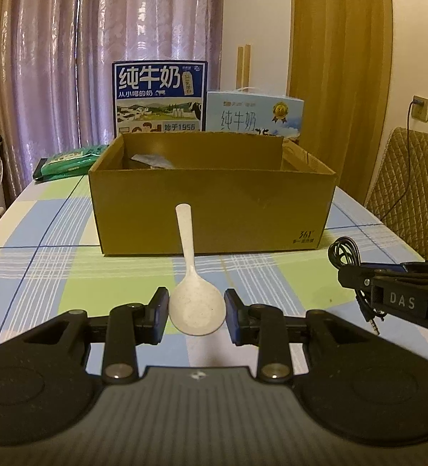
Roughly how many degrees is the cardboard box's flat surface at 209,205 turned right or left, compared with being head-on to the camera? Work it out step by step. Normal (right, down, forward): x=0.14, y=0.56, z=-0.82
Result: Right by 8°
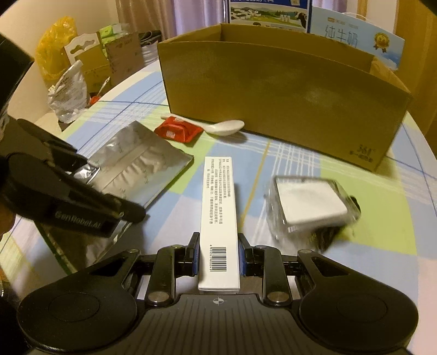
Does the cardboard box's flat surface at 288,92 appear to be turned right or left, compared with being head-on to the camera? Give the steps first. Normal (right, down, forward): x=-0.43, y=0.70, z=-0.57
Result: Left
